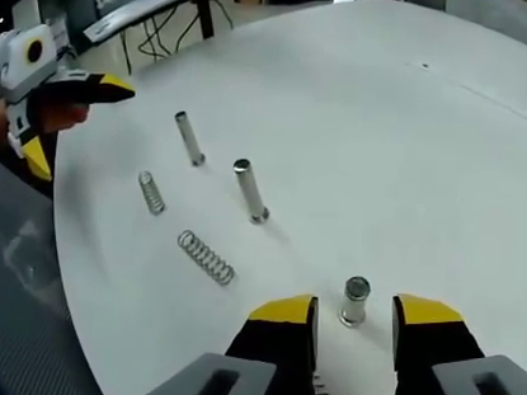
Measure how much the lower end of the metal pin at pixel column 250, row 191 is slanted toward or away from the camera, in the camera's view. 48° away from the camera.
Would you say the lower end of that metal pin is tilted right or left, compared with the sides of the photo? Right.
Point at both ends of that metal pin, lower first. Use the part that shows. column 262, row 222 and column 239, row 159
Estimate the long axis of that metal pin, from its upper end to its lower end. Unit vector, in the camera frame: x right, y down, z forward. x=0.20, y=0.62, z=0.76
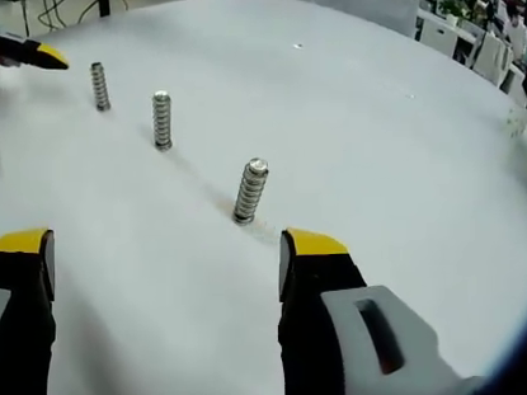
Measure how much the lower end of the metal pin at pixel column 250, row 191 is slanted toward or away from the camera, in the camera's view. 50° away from the camera.
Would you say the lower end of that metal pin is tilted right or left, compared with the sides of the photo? Left.
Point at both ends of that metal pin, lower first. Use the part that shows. column 239, row 223 and column 259, row 158
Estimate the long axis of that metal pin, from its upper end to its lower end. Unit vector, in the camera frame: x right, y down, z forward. x=-0.22, y=0.61, z=0.76
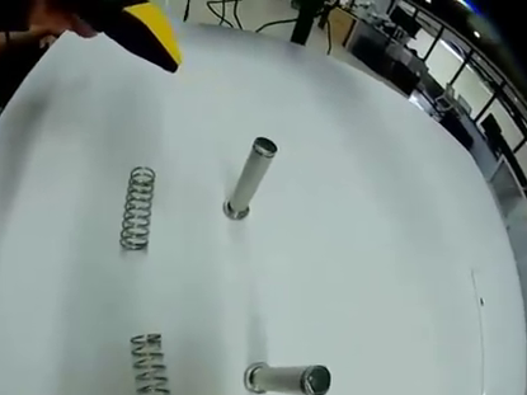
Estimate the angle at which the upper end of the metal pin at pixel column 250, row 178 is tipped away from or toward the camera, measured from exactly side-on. 47° toward the camera.
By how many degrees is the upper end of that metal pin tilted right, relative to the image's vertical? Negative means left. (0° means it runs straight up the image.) 25
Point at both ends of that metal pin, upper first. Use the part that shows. column 268, row 138 and column 231, row 218
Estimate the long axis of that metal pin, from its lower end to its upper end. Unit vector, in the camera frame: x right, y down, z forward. x=0.35, y=-0.57, z=-0.74
